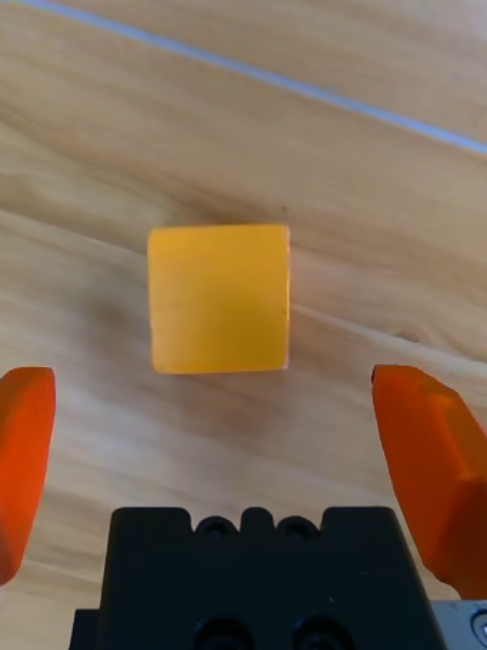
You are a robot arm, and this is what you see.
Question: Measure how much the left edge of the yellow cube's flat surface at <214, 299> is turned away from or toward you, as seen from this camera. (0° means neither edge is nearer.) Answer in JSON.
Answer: {"direction": "toward", "degrees": 2}

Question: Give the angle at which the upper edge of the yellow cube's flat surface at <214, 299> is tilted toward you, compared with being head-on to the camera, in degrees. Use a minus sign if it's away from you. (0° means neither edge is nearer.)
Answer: 4

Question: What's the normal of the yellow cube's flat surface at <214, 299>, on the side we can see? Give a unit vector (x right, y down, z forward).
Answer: [0.09, 0.12, -0.99]

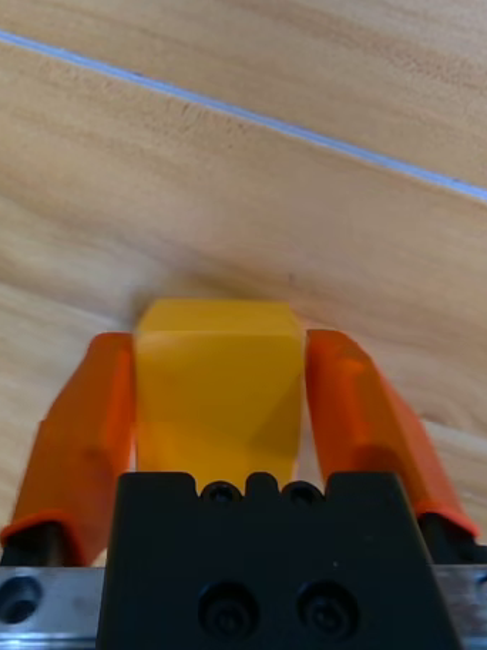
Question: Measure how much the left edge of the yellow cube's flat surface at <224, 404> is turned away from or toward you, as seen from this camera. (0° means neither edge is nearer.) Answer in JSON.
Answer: {"direction": "toward", "degrees": 2}

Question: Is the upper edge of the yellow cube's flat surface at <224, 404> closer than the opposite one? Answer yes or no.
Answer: yes

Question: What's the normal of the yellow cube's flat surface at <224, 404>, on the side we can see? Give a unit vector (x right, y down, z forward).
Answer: [0.06, 0.31, -0.95]

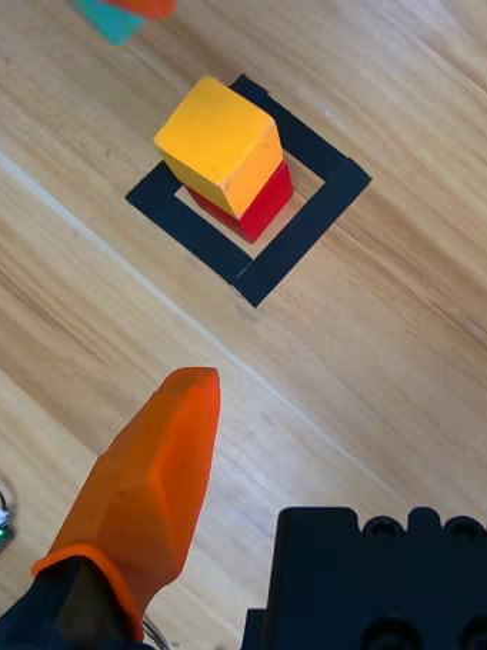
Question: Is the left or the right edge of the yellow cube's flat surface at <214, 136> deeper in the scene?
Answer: left

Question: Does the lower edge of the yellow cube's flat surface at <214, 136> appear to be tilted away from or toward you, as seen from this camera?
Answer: toward

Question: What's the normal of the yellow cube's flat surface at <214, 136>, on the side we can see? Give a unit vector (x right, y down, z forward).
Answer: [-0.19, -0.15, -0.97]

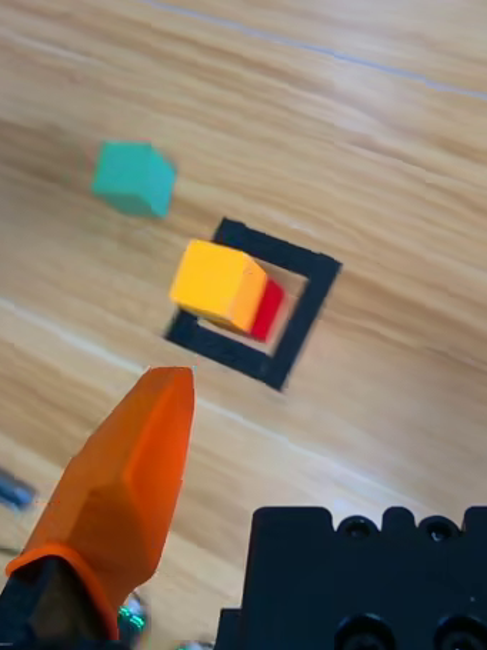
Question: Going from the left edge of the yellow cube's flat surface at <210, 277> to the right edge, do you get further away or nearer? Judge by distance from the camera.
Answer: nearer

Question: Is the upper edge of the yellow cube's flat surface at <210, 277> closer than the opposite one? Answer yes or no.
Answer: no

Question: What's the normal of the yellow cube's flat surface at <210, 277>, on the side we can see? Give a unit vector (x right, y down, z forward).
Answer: [-0.33, -0.22, -0.92]

